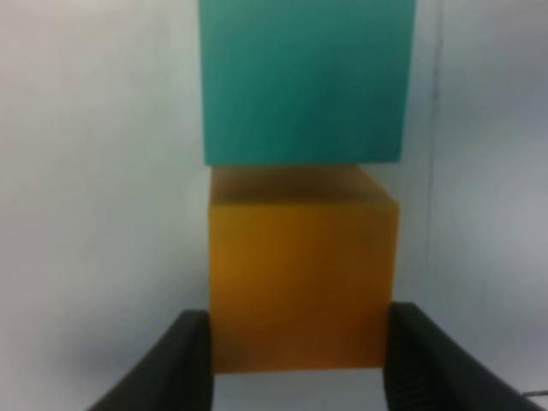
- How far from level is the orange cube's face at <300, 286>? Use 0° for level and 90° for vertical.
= 3°.
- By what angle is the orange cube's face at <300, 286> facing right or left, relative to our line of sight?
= Right by 8°.
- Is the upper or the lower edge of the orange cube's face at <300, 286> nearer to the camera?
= Upper.
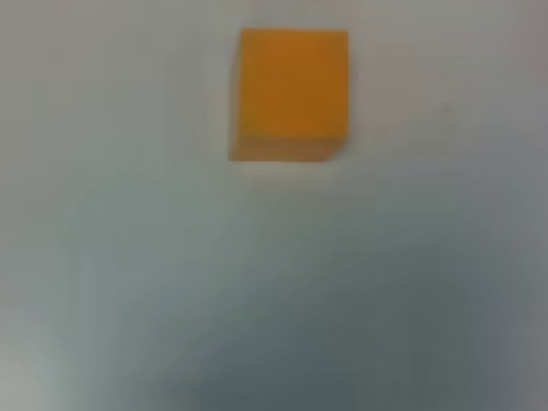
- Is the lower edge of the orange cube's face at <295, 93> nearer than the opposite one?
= Yes.
